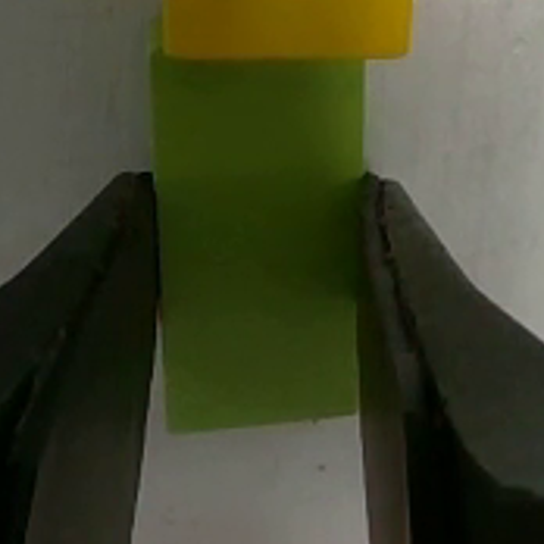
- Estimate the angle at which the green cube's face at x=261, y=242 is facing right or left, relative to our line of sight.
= 6 deg right
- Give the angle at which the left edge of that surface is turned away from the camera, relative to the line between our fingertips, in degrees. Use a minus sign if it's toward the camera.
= -8
